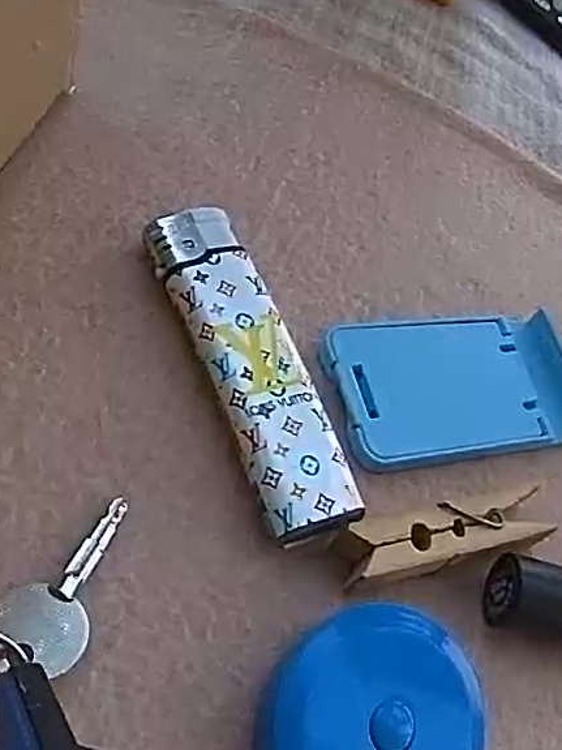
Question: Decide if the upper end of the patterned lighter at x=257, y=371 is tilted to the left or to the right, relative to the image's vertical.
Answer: To the left

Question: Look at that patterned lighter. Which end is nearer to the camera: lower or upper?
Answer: The lower end

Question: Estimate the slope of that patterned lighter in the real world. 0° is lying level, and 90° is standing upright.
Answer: 0°

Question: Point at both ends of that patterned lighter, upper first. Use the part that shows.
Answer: x=178, y=210 and x=323, y=538

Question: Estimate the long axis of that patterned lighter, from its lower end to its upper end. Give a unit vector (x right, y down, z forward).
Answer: (-0.39, -0.84, 0.37)

